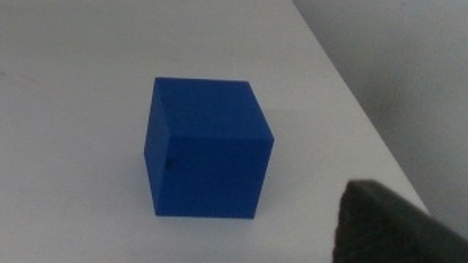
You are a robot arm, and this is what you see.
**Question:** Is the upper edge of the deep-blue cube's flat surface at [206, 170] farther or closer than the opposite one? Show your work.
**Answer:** Normal (right, down, forward): x=0.19, y=0.59, z=-0.78
Result: closer

